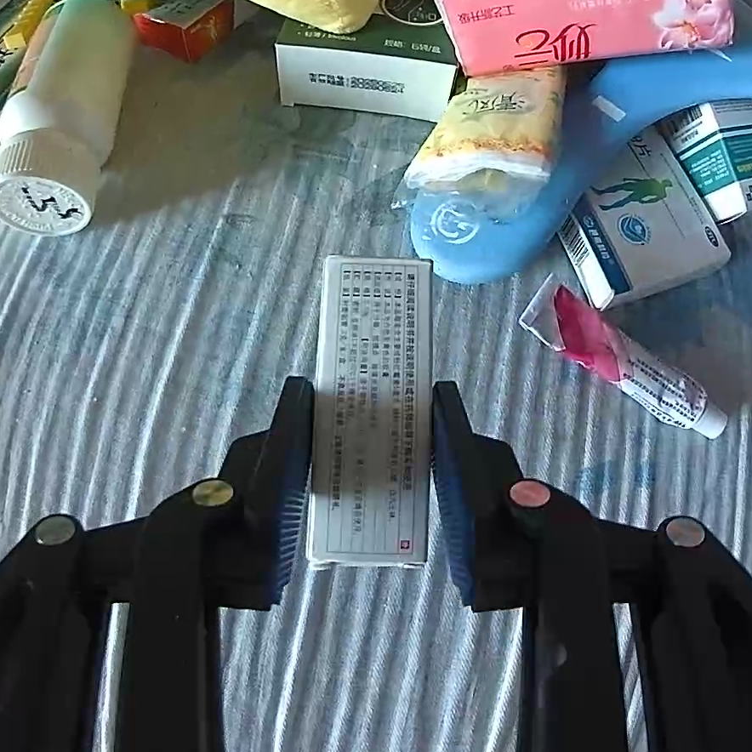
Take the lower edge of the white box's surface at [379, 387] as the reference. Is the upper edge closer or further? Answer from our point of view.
Further.
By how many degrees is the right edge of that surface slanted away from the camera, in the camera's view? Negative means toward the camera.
1
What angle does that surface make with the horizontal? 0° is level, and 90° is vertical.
5°.
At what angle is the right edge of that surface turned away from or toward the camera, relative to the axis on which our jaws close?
1° toward the camera.
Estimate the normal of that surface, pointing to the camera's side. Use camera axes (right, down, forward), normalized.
(0.02, -0.20, -0.98)
